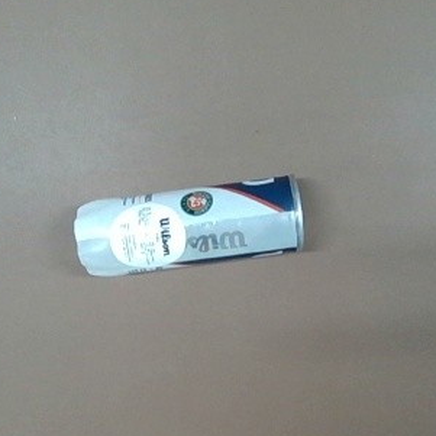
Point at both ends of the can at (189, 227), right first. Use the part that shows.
(302, 211) and (76, 243)
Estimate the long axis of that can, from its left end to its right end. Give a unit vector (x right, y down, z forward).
x=0.99, y=-0.14, z=-0.02
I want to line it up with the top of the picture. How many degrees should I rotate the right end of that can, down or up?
Turn it 8 degrees down
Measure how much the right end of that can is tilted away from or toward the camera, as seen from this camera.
4 degrees toward
